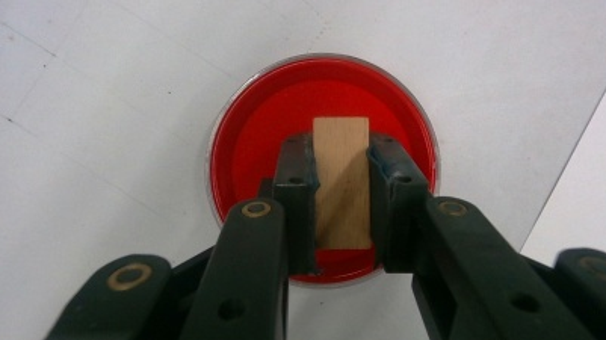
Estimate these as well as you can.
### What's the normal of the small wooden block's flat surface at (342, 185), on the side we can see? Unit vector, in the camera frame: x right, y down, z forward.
x=-0.11, y=0.11, z=-0.99

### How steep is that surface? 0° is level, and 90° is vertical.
9 degrees

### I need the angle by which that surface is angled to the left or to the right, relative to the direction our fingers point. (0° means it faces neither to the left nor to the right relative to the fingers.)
3 degrees to the left

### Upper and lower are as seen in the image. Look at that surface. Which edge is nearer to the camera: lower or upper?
the upper edge

